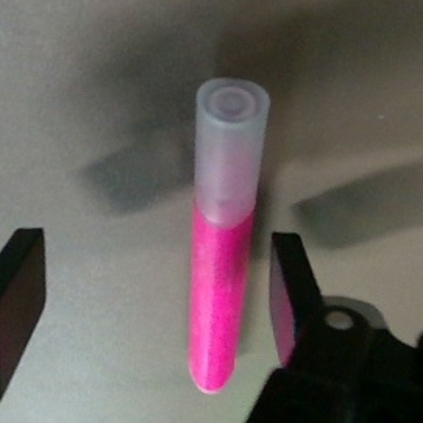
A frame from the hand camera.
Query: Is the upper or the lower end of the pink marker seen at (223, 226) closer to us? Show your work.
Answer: Ends: upper (236, 79); lower (208, 392)
Axis, lower to upper (right, down, forward): [0.04, -0.59, -0.80]
Result: the upper end
